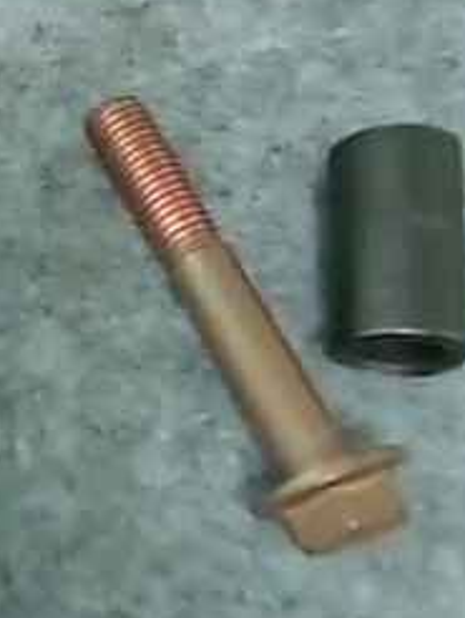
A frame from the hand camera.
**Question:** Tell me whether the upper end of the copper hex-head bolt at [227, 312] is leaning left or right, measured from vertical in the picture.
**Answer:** left

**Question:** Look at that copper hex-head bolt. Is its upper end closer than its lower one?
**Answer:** no

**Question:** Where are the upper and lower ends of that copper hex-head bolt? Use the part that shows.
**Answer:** [109, 100] and [355, 541]

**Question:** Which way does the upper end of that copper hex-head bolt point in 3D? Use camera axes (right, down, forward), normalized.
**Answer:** x=-0.44, y=-0.85, z=0.29

